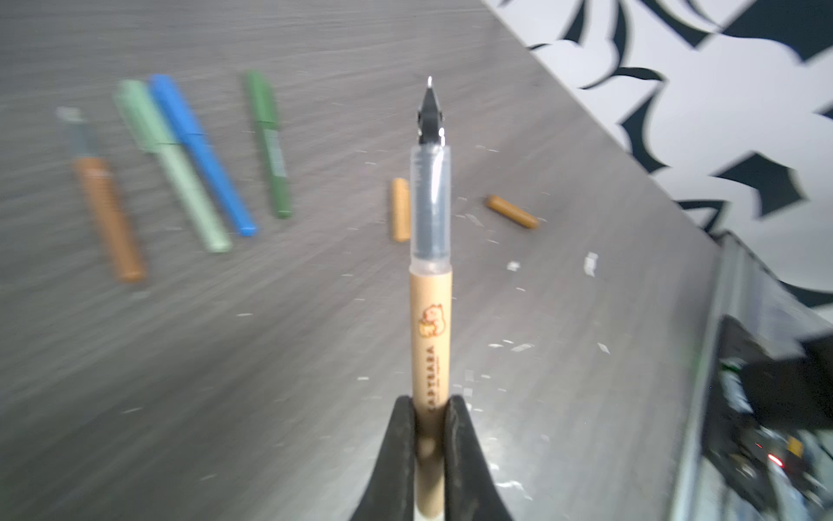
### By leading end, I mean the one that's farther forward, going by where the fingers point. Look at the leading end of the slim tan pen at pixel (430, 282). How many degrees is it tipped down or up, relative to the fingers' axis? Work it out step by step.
Ends: upper (431, 77); lower (431, 518)
Axis, lower to upper (right, down, forward): x=-0.01, y=-0.97, z=-0.24
Fingers: x=0.02, y=-0.48, z=0.88
Result: up by 75°

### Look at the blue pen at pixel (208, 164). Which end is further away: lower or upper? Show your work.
Ends: upper (154, 74); lower (251, 235)
Axis, lower to upper (right, down, forward): x=-0.59, y=-0.80, z=0.13
Result: upper

